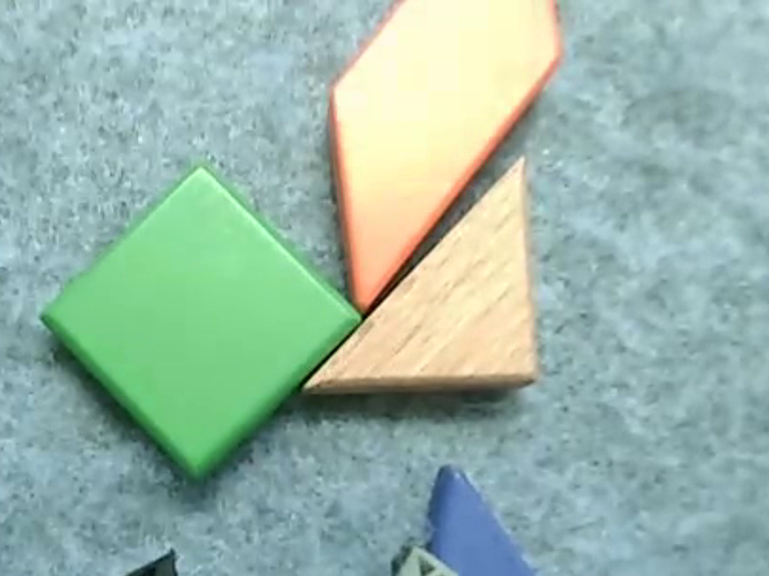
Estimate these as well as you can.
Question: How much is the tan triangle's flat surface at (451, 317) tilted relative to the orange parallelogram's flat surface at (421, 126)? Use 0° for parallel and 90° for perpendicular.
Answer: 3°.

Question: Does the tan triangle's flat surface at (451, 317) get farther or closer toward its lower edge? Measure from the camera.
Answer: Closer.

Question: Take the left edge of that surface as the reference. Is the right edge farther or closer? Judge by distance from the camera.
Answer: Farther.

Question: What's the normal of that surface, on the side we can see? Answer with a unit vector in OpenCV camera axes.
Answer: (0.16, -0.29, -0.94)

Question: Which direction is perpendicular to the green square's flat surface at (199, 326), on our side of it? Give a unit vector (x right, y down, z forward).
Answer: (0.15, -0.29, -0.95)

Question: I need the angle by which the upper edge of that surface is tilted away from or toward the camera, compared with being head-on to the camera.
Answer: Away by 14°.

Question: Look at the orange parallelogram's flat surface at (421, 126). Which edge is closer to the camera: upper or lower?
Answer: Lower.

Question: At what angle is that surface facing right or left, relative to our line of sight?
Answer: Right by 10°.

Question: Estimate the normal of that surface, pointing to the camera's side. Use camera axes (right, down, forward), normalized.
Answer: (0.13, -0.25, -0.96)

